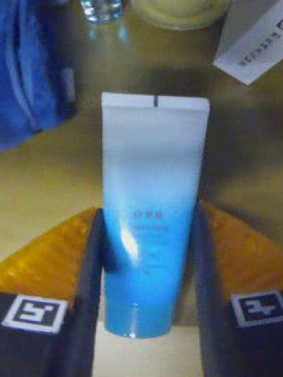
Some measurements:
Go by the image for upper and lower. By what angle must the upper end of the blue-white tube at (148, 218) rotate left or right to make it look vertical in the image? Turn it 5 deg left.
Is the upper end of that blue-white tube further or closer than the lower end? Closer.
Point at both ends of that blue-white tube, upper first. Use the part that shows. (158, 95) and (138, 337)
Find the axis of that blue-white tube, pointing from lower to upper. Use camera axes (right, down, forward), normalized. x=0.06, y=-0.96, z=-0.29
